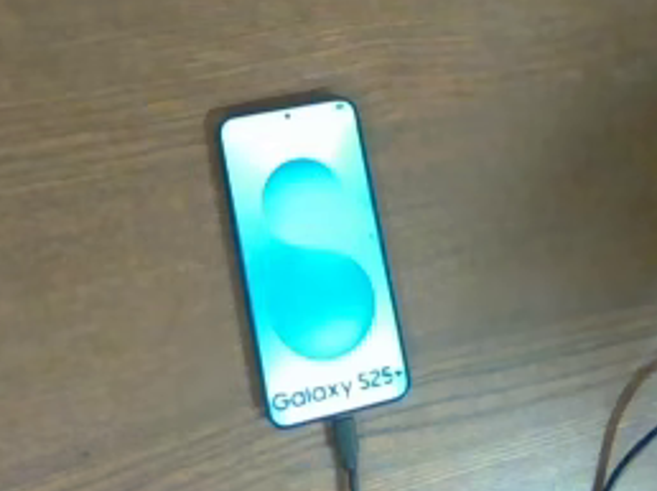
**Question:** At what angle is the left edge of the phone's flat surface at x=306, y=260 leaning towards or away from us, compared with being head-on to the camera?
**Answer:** Towards by 11°.

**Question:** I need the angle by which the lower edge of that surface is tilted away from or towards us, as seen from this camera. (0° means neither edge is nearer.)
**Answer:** Away by 2°.

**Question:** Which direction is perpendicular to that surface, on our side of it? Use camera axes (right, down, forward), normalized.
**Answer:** [0.22, 0.02, -0.98]

